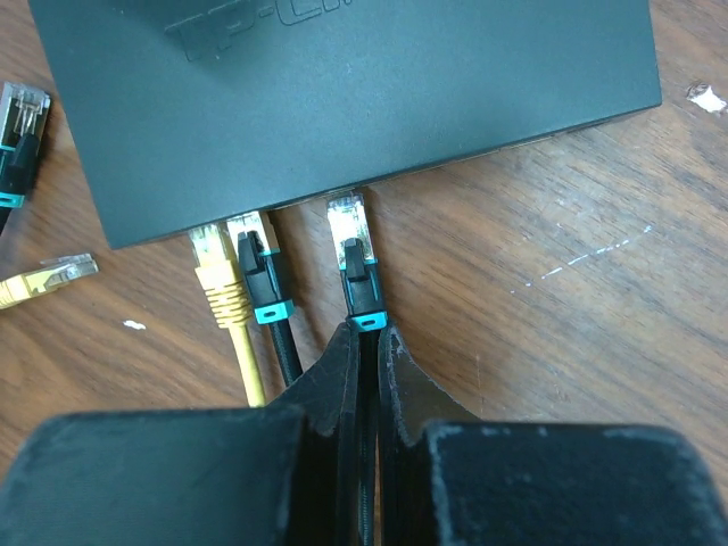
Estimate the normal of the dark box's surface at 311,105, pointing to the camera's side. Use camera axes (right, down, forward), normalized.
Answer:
[-0.20, 0.17, -0.97]
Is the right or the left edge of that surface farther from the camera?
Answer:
left
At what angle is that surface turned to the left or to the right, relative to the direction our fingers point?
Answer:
13° left
